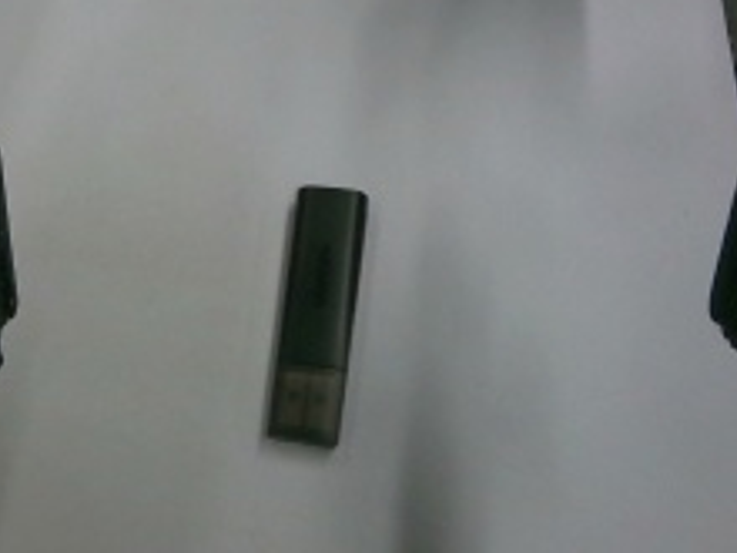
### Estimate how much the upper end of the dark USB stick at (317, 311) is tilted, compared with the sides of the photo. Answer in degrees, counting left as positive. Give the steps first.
Ends: upper (330, 187); lower (303, 443)
Result: -6

